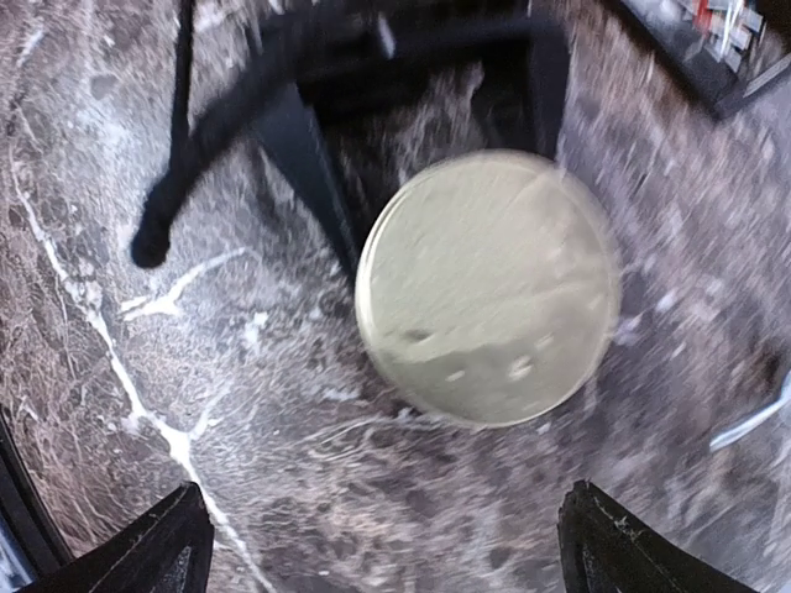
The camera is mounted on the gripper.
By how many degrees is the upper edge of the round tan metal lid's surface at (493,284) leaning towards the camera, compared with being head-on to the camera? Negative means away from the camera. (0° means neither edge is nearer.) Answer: 1
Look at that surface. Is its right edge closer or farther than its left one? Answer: farther
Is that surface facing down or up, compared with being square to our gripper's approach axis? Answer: up
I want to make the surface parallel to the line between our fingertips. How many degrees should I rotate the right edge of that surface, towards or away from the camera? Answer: turn it 4 degrees towards the camera
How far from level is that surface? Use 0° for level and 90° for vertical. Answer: 2 degrees
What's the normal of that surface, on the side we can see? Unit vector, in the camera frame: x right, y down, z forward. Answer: x=0.09, y=0.04, z=-0.99
